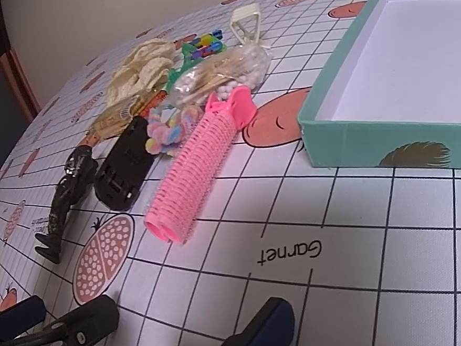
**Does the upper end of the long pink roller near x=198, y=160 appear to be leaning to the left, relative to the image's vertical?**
no

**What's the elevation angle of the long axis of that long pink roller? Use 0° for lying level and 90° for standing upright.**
0 degrees

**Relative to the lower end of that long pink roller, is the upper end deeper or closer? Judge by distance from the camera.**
deeper

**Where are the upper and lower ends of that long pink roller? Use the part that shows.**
x=246, y=86 and x=160, y=239

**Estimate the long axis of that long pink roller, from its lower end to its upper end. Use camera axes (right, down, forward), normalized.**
x=0.37, y=-0.74, z=0.56

